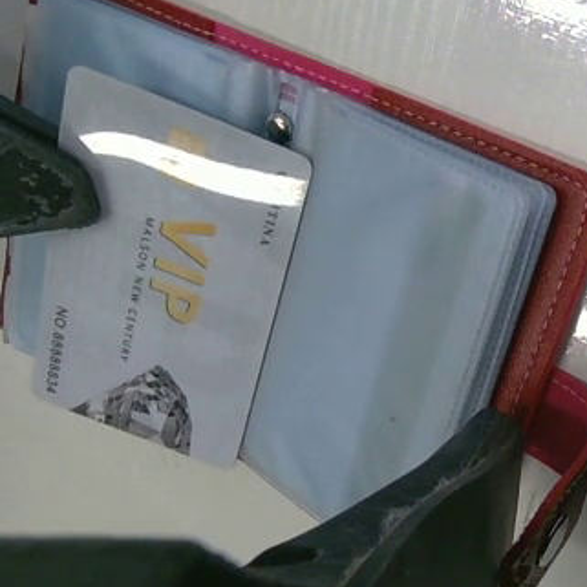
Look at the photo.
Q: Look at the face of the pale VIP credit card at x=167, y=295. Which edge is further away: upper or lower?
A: lower
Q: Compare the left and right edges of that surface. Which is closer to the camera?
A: right
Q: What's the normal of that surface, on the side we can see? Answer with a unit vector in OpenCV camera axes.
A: x=-0.57, y=0.24, z=-0.78
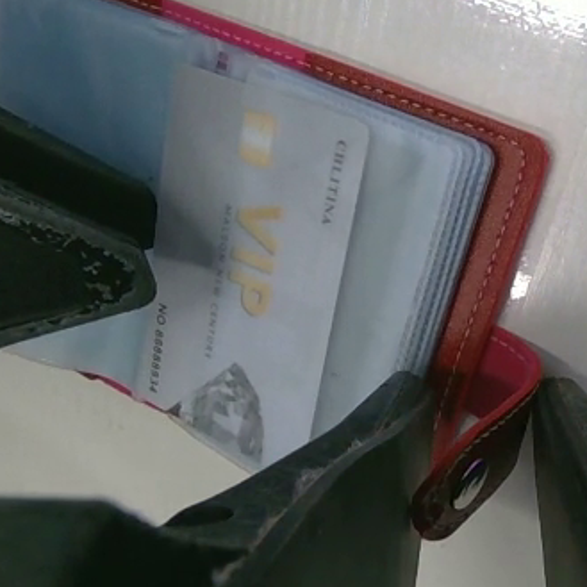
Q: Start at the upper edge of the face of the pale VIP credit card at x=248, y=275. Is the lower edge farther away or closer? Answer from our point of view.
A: farther away
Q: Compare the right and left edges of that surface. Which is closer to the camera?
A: right
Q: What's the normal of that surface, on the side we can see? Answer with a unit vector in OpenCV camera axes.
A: x=-0.59, y=0.20, z=-0.79
